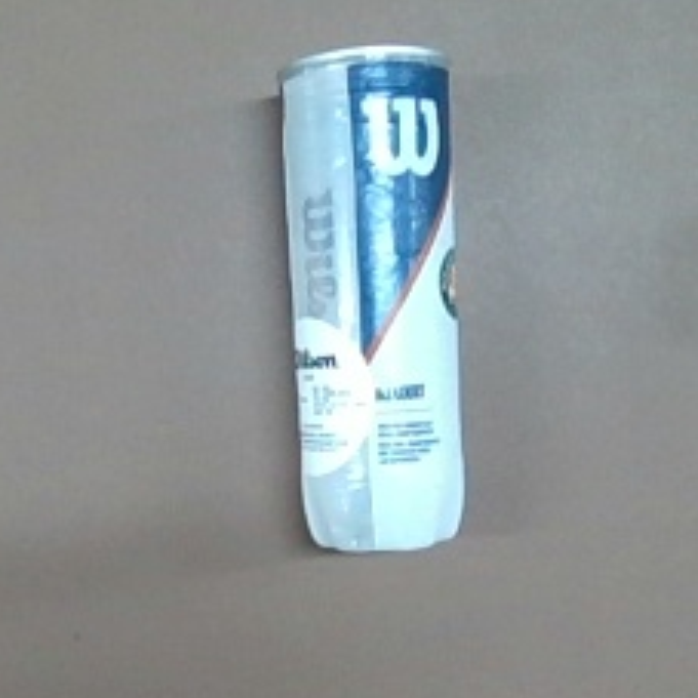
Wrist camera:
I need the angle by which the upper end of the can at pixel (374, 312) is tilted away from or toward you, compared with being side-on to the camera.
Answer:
2 degrees away
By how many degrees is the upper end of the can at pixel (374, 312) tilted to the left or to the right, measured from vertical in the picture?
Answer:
3 degrees left
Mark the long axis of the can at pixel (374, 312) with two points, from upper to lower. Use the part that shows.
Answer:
(359, 47) and (387, 550)
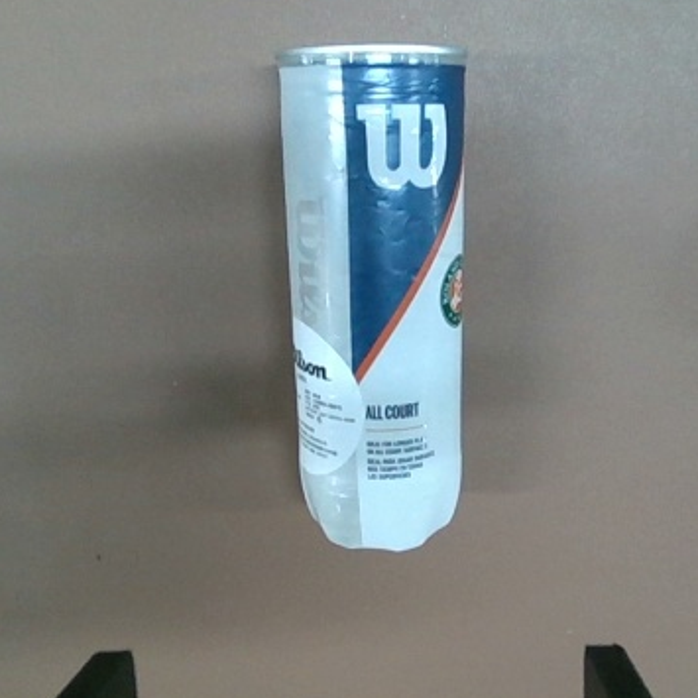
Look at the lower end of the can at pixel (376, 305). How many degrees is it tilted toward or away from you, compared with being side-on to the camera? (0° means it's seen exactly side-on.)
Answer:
16 degrees away
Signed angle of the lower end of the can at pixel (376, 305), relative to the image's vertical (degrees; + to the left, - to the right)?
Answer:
-1
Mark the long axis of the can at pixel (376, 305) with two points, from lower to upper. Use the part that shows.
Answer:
(381, 550) and (372, 45)
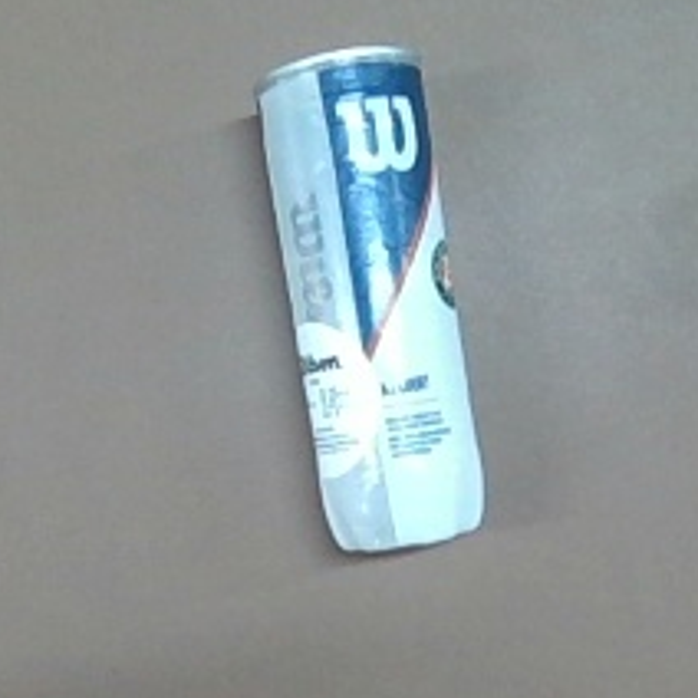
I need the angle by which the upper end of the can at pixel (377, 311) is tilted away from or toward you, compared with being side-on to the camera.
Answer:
4 degrees away
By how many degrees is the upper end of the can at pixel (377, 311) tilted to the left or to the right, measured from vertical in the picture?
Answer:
10 degrees left
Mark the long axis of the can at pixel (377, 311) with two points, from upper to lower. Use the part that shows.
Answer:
(331, 53) and (418, 545)
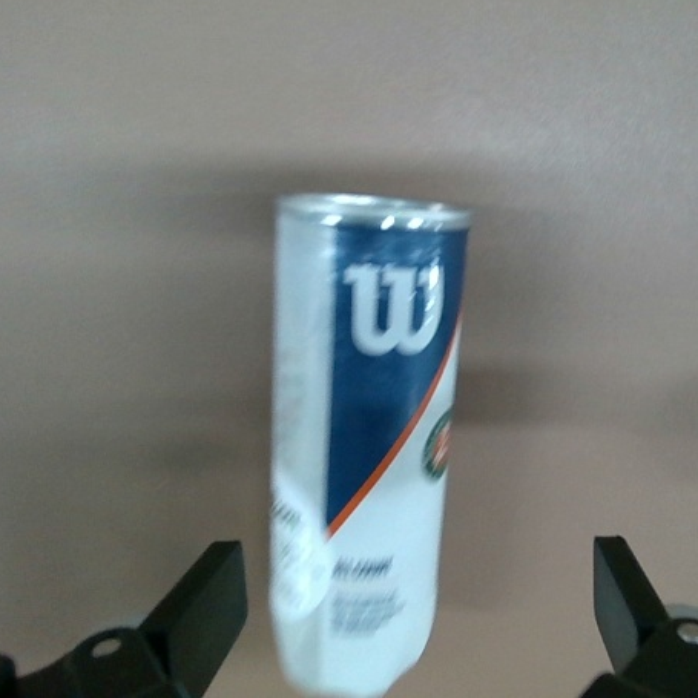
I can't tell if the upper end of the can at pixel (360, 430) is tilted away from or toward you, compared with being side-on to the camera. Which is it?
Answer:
Toward
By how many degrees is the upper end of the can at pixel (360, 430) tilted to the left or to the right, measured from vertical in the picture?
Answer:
2 degrees right
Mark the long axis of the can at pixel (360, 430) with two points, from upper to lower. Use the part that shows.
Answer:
(368, 195) and (350, 697)
